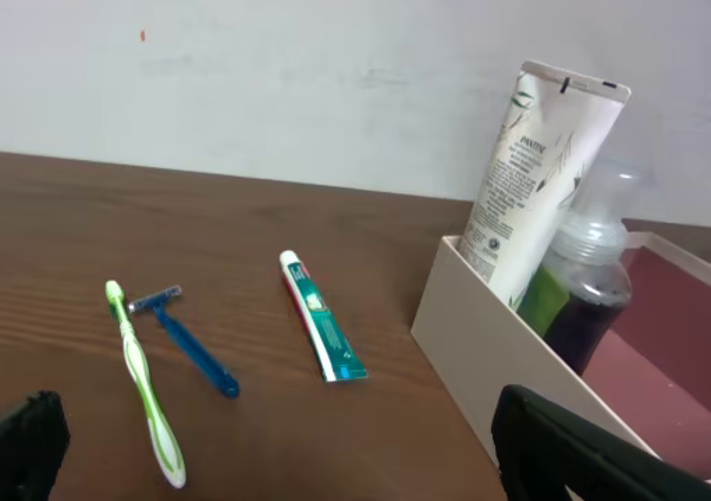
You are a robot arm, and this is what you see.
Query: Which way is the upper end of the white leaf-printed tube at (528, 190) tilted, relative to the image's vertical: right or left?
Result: Right
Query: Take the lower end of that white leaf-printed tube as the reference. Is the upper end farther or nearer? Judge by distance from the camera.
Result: Nearer
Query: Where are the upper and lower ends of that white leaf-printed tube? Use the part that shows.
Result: (583, 70) and (480, 294)
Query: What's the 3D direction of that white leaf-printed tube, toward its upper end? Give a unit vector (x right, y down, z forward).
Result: x=0.26, y=-0.87, z=-0.41
